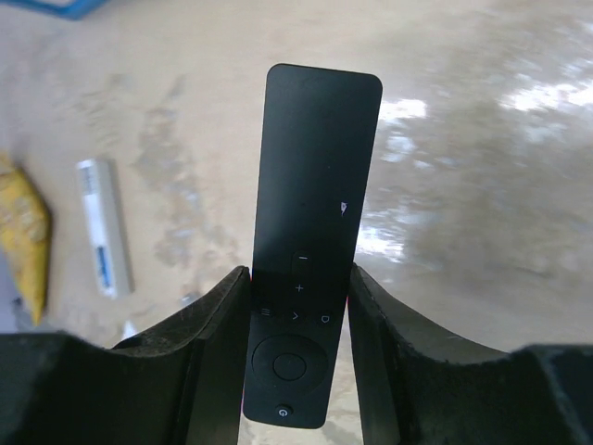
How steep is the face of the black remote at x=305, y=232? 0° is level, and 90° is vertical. 34°
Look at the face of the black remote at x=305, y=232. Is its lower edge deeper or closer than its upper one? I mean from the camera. Deeper
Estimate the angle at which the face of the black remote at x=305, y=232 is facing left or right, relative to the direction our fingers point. 3° left
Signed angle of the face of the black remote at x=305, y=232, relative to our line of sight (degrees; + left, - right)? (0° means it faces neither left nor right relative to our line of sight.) 3
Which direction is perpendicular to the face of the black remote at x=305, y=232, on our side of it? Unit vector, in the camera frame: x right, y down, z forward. [-0.07, 0.29, -0.95]
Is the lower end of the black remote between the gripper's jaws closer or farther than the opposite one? Farther
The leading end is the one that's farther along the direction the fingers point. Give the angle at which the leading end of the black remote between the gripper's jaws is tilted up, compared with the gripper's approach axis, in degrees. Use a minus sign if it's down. 58
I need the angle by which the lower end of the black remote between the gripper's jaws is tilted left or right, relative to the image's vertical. 6° left
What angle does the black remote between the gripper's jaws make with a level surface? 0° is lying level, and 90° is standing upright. 0°
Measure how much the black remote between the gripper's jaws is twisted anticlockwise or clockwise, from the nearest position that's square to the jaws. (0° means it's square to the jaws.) 7° clockwise
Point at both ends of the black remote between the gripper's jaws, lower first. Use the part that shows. x=284, y=426 and x=323, y=69
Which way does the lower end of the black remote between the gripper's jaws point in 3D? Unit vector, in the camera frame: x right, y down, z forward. [-0.10, 0.95, 0.30]
